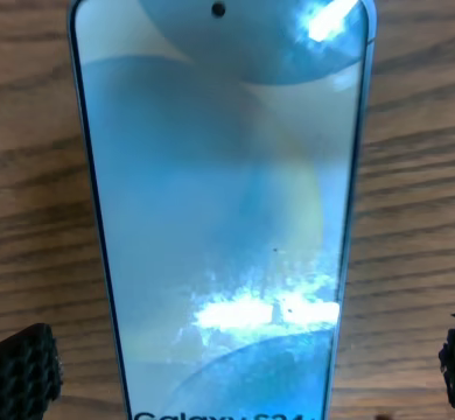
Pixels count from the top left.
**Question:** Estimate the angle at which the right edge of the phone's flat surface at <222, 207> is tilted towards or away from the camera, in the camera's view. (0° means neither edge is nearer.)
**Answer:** Towards by 4°.

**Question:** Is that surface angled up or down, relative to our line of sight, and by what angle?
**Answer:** Down by 22°.

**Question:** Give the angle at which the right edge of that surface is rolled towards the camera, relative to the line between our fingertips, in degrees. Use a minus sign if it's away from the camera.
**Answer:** 1

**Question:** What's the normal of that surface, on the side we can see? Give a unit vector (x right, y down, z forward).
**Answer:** x=-0.05, y=0.38, z=-0.92

